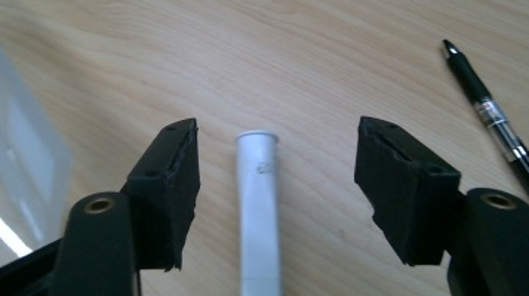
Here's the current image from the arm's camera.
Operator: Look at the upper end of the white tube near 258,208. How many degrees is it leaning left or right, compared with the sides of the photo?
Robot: 1° left.
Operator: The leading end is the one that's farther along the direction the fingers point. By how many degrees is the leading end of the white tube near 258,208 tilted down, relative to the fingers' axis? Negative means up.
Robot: -47
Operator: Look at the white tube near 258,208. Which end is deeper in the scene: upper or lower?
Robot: Upper.
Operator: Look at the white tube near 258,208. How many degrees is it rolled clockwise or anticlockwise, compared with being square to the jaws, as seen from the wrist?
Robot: 1° anticlockwise.
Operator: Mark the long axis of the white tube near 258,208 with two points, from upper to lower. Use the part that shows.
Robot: 257,130 and 260,295
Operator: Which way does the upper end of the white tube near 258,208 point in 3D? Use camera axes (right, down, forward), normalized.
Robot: (-0.03, -0.94, 0.33)
